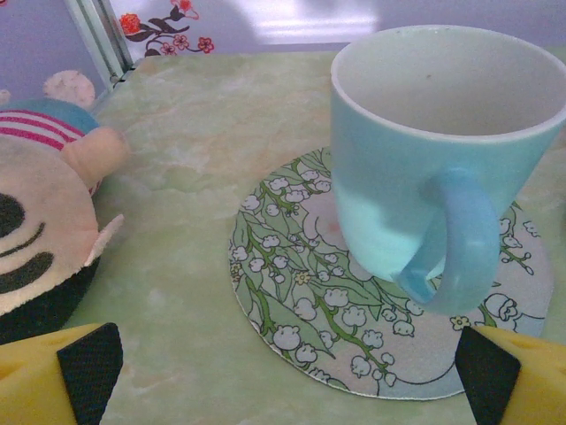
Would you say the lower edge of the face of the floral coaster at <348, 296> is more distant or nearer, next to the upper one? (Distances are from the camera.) Nearer
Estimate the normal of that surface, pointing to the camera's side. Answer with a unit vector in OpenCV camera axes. [-0.08, -0.67, -0.74]
